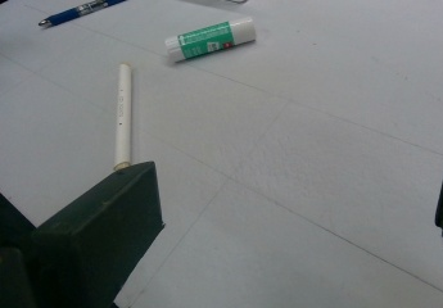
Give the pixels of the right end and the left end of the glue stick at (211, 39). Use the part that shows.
(254, 26) and (167, 52)
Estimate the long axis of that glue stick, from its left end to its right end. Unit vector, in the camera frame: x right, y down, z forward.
x=0.94, y=-0.31, z=-0.11
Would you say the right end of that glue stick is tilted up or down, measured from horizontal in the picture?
up
